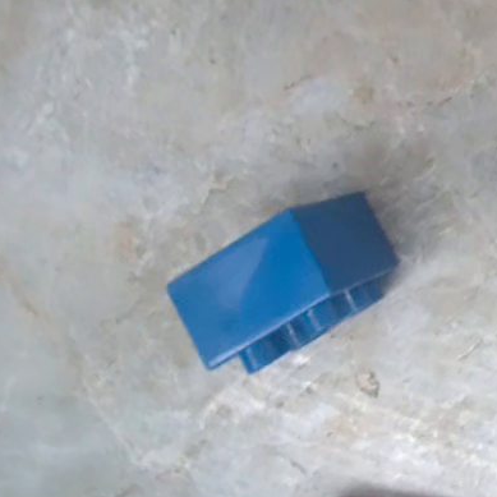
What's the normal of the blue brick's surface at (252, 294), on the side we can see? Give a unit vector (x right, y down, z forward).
(-0.54, 0.15, -0.83)

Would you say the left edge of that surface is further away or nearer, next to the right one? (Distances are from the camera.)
further away

